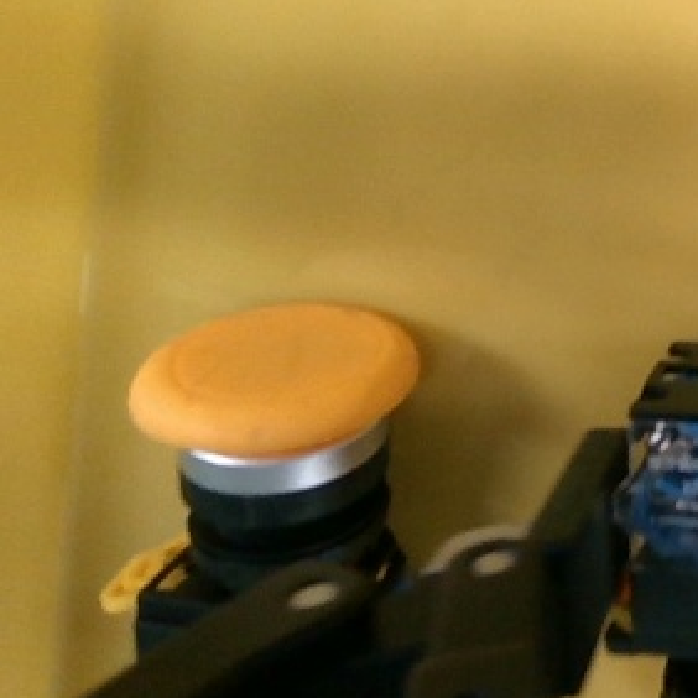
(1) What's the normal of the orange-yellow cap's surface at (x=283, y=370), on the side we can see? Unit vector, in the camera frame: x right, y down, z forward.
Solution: x=-0.05, y=-0.84, z=-0.53
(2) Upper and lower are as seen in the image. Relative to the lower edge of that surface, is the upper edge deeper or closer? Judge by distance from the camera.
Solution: deeper
